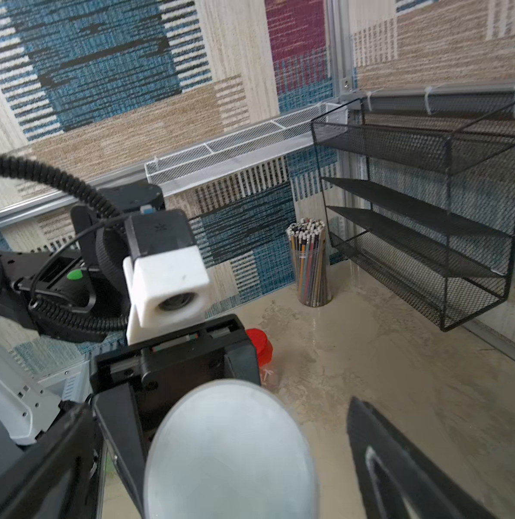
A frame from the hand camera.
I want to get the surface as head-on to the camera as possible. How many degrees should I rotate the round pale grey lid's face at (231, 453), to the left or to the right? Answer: turn it 2 degrees left
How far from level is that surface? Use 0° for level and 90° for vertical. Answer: 27 degrees
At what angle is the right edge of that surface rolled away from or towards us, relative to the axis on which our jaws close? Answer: 1 degree away
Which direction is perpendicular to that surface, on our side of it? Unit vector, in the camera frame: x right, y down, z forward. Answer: (0.11, -0.61, -0.78)
